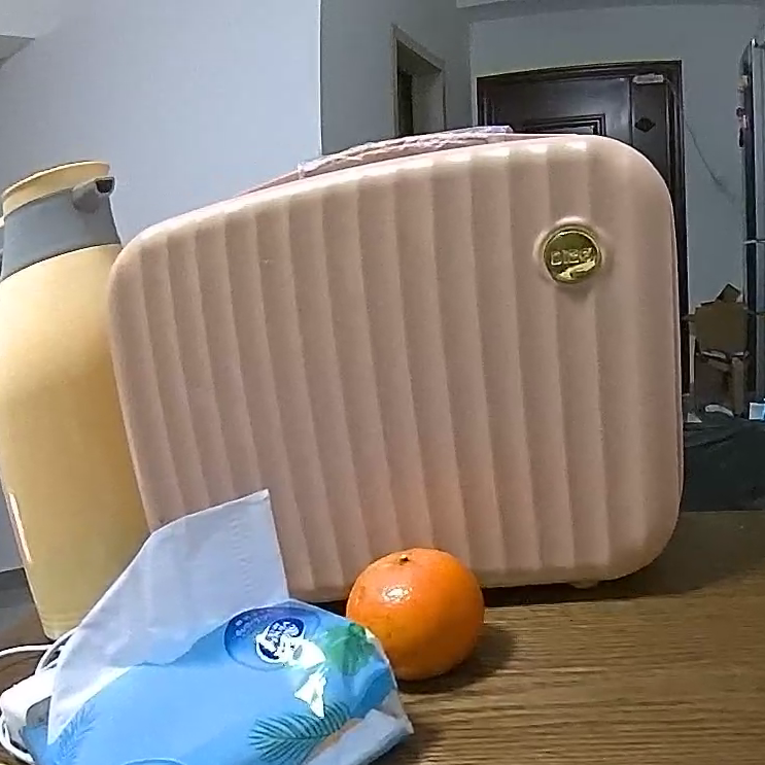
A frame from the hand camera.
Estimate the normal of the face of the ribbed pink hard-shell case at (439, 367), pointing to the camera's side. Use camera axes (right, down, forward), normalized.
[-0.28, 0.17, -0.94]
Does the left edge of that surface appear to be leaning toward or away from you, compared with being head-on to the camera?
Away from me.
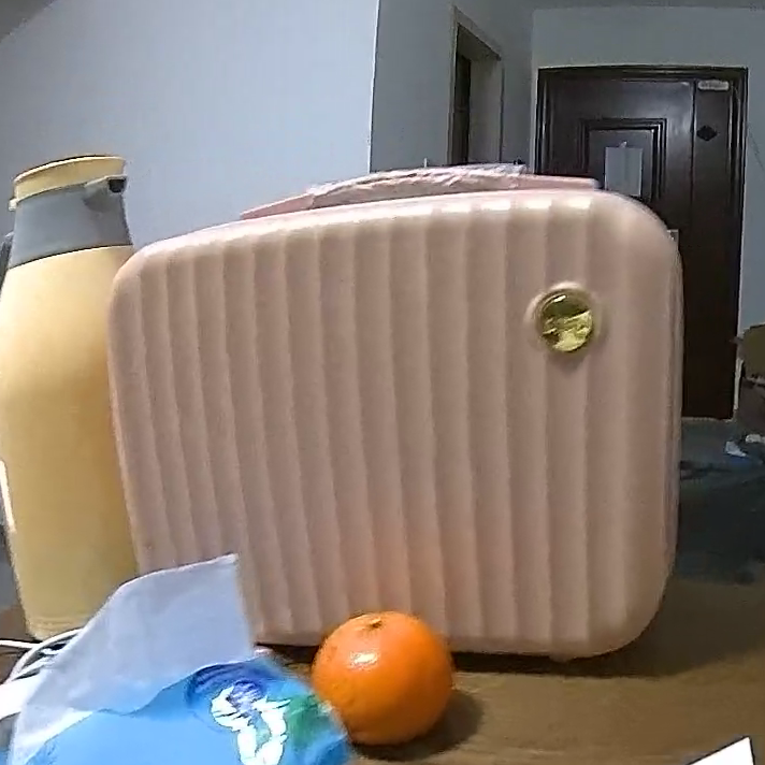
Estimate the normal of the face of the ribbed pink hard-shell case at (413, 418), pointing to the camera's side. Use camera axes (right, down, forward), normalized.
[-0.34, 0.15, -0.93]
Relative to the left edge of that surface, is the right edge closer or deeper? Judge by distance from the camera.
Closer.
